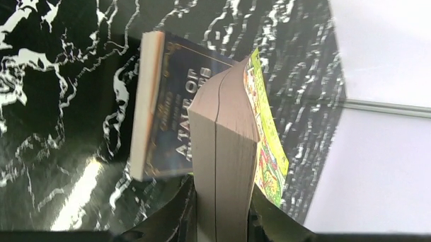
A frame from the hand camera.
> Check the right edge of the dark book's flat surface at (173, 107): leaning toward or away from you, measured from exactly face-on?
away
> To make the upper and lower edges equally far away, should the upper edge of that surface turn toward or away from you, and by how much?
turn it away from me by 13 degrees
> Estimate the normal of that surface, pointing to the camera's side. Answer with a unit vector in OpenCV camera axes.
x=0.78, y=0.20, z=-0.60
